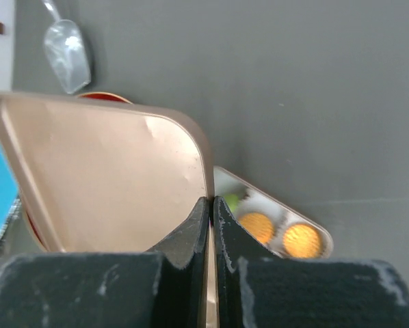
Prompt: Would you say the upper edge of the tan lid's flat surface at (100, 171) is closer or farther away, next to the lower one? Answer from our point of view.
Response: closer

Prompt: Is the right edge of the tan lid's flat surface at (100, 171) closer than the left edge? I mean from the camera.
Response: yes

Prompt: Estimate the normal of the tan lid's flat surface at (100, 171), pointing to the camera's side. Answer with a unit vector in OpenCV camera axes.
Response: [-0.44, 0.39, -0.81]

